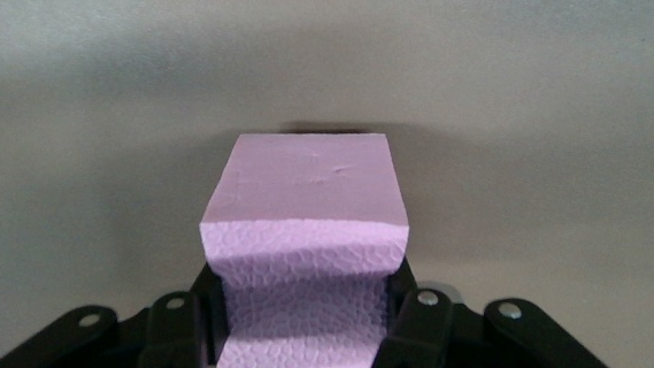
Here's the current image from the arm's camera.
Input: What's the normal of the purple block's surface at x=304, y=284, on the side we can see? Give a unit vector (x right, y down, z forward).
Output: (0.00, 0.47, -0.89)
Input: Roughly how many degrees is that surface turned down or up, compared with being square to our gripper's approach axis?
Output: down by 10°
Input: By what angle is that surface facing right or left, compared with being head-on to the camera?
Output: left by 3°
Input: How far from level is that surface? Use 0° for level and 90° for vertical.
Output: 8°
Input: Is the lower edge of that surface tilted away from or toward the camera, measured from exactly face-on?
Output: away
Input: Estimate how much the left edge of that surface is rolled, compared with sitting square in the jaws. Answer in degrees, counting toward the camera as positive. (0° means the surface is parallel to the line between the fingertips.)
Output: 1
